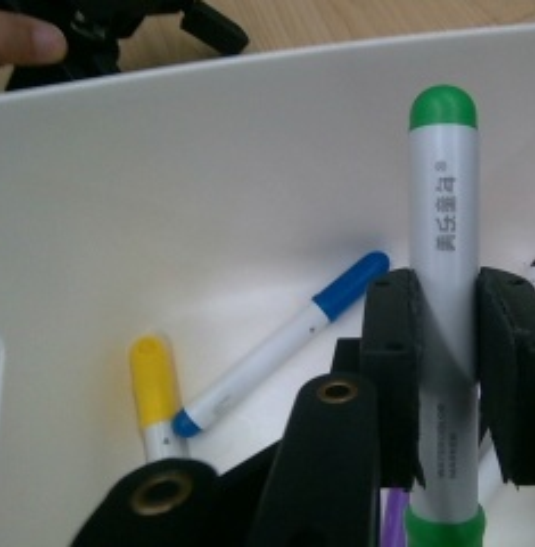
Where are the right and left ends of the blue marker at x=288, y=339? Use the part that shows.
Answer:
x=385, y=255 and x=178, y=434
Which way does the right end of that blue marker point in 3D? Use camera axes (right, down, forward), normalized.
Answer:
(0.76, -0.65, 0.00)
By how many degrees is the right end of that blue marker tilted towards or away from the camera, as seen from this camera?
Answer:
Towards the camera by 3 deg.
